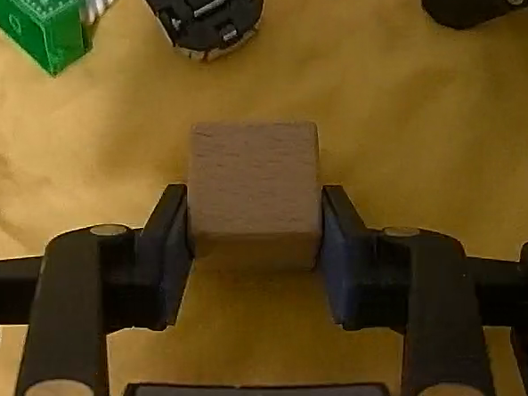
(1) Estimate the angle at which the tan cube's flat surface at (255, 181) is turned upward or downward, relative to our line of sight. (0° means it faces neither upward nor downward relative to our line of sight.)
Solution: 23° upward
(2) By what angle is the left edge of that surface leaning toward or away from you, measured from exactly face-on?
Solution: 2° away from me
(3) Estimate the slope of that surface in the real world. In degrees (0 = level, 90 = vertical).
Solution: 2°
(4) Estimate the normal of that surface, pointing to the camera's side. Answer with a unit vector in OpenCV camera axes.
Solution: x=-0.02, y=-0.36, z=-0.93
